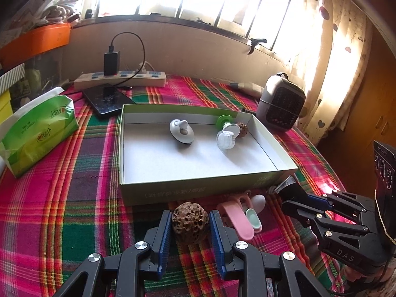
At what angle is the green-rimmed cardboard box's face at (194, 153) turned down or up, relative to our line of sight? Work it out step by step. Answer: Normal (right, down, forward): x=0.27, y=-0.73, z=-0.63
Result: 47 degrees up
